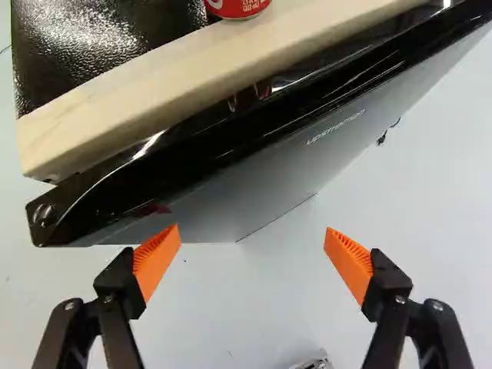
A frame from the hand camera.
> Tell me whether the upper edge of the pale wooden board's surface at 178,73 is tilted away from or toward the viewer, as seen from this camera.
Away
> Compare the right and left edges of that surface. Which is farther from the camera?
Left
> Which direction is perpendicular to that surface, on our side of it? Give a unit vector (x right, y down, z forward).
(-0.07, -0.28, -0.96)
